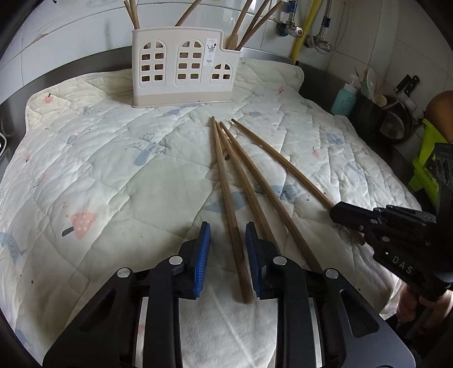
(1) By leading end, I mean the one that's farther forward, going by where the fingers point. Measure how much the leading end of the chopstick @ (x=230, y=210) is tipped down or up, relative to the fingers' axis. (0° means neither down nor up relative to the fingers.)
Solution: Up by 34 degrees.
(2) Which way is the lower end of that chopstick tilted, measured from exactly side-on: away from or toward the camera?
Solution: Toward.
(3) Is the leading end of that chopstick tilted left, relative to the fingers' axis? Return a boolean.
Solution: True
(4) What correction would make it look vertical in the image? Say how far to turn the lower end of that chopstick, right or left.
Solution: Turn it left by 11 degrees.
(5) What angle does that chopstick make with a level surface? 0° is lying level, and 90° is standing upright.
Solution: 1 degree.
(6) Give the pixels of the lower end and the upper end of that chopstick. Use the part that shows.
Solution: (x=248, y=303) and (x=212, y=116)
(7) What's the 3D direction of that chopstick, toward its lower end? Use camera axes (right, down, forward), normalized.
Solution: (0.15, 0.75, -0.64)
